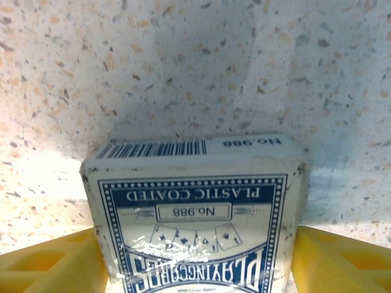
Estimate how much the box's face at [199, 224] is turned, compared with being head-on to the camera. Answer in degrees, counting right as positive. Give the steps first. Normal (right, down, forward): (0.01, 0.36, -0.93)
Result: 2
